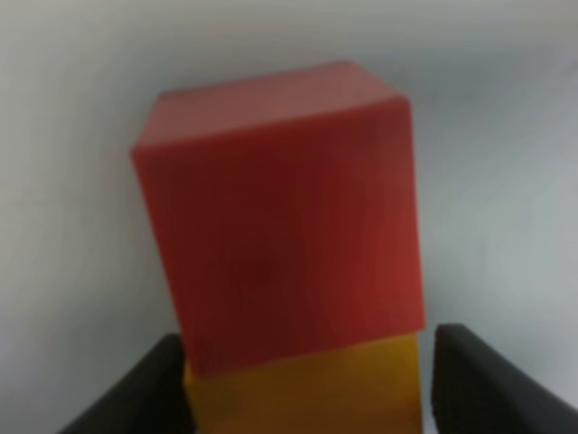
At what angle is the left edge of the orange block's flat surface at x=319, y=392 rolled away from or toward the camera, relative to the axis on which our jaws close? 6° toward the camera
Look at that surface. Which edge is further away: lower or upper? the lower edge
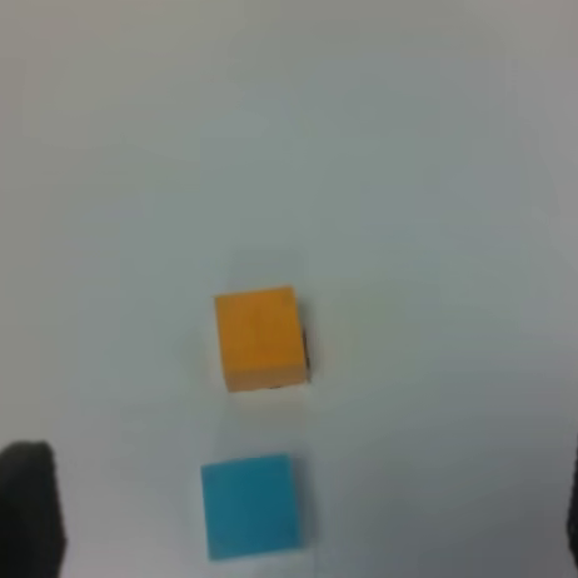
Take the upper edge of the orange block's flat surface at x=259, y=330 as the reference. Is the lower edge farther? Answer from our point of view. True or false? false
